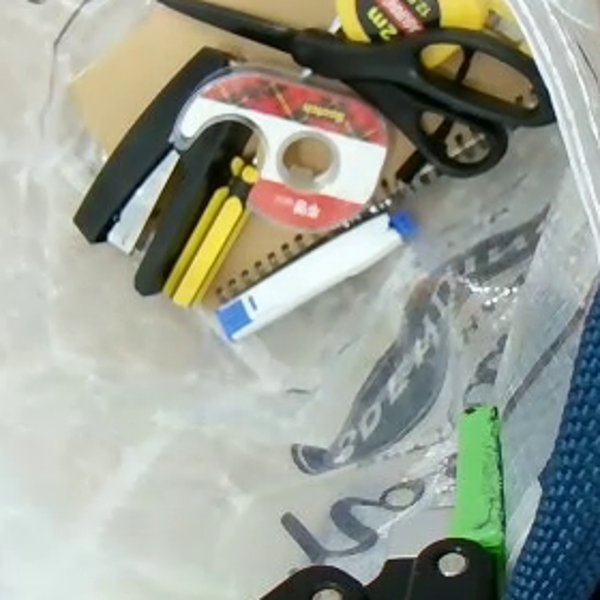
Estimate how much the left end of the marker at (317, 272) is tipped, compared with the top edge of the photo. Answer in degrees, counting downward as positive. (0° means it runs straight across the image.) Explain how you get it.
Ends: left (223, 329); right (410, 216)
Result: 31
